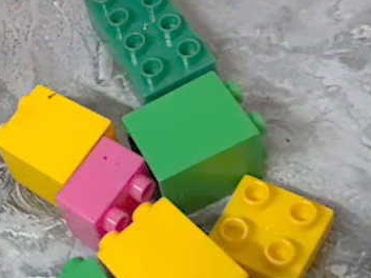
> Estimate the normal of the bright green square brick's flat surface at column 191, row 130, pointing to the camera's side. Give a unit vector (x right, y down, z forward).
[-0.12, -0.52, -0.85]
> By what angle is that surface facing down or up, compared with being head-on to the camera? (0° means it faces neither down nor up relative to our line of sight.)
Up by 32°.
